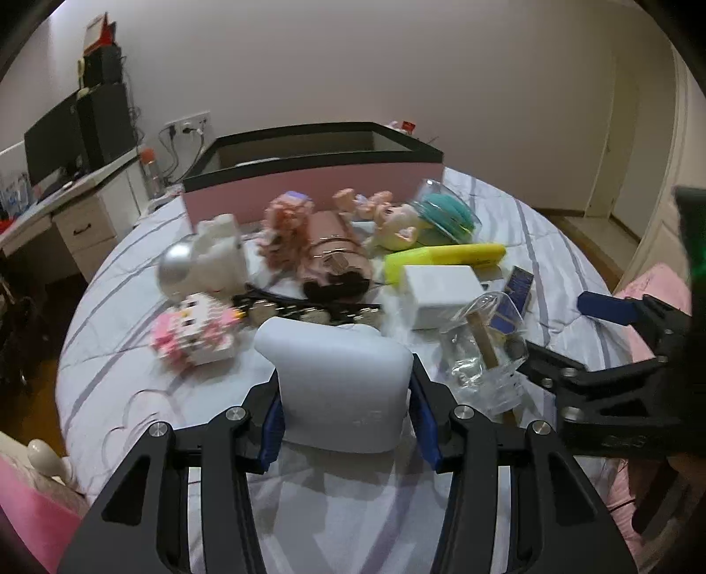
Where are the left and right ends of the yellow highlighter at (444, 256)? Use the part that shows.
(383, 259) and (505, 253)
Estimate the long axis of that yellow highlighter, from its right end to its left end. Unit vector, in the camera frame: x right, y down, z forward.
(-0.98, 0.09, -0.20)
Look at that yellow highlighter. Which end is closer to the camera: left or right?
left
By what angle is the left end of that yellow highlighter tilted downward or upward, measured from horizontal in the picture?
3° down
